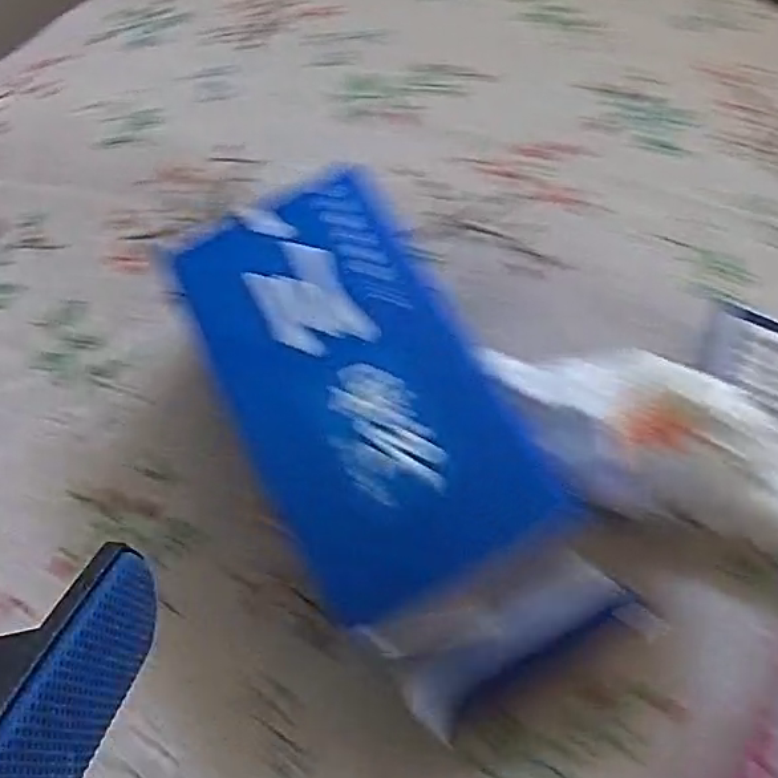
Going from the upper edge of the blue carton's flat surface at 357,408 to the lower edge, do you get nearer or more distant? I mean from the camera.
Nearer
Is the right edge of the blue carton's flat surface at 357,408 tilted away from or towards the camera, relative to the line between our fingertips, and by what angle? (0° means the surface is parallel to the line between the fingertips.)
Away from the camera by 5°
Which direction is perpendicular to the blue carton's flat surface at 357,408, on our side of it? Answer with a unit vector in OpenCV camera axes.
(0.00, -0.40, -0.92)
